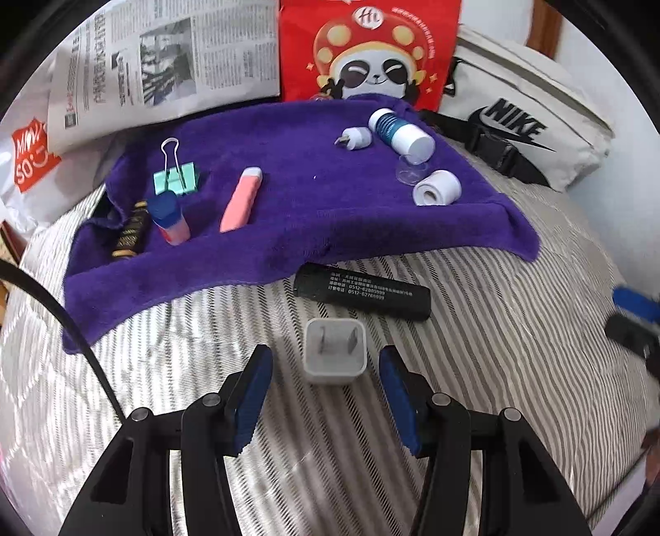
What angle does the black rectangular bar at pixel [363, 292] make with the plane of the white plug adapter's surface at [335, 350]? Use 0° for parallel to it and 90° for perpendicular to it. 0 degrees
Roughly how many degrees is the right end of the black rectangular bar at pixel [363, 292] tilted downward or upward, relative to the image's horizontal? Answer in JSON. {"direction": "down", "degrees": 12}
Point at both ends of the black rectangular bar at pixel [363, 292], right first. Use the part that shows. [432, 308] and [294, 277]
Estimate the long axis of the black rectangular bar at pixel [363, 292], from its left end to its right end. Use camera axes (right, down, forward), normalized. (0.98, 0.21, -0.04)
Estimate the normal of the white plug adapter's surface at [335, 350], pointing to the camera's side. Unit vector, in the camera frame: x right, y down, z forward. (0.09, -0.54, -0.83)
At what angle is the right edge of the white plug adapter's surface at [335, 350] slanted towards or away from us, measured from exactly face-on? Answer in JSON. {"direction": "away", "degrees": 6}
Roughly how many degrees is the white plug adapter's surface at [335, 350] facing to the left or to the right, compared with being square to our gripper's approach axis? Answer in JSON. {"direction": "right", "degrees": 5}
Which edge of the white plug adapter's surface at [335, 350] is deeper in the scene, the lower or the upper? Upper
